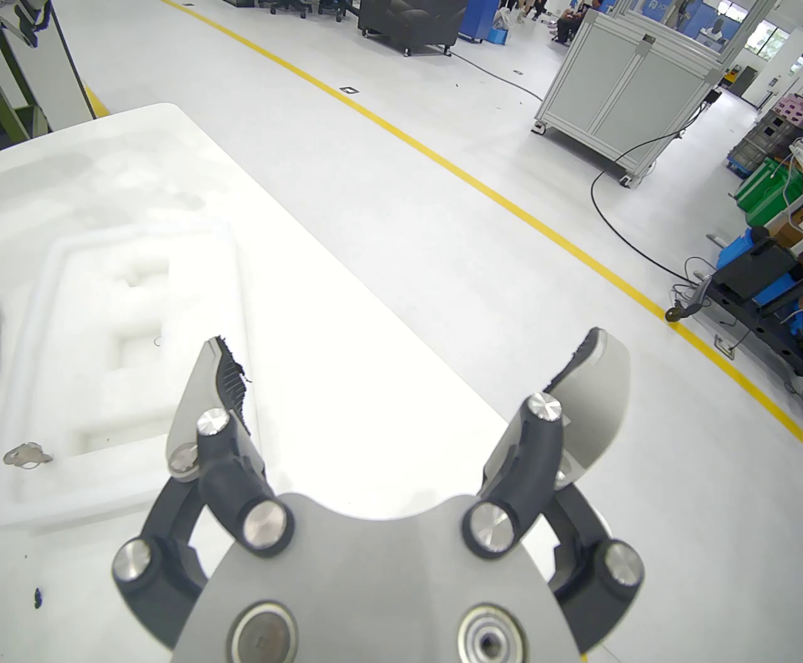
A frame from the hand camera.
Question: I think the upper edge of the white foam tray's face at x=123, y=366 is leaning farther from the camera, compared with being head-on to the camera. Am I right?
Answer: yes

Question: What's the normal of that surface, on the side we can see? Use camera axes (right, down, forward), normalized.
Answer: [0.27, -0.49, -0.83]

